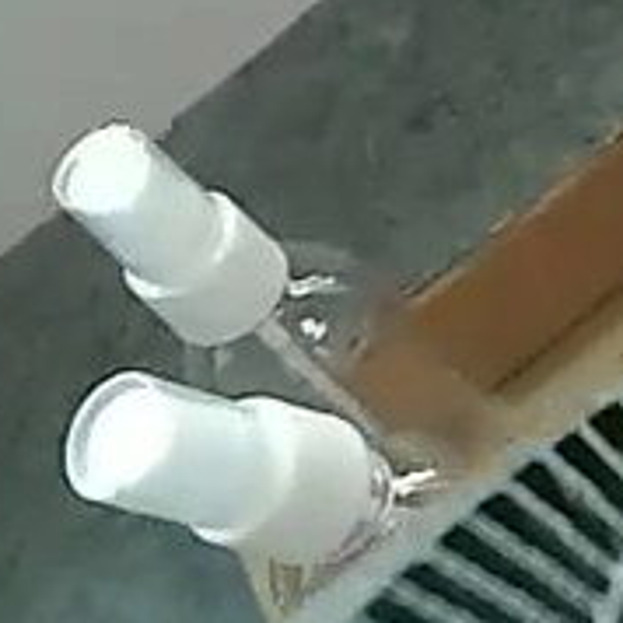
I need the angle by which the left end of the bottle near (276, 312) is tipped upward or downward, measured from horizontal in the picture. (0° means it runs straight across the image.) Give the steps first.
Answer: Ends: left (55, 165); right (484, 451)
Result: 34° upward.
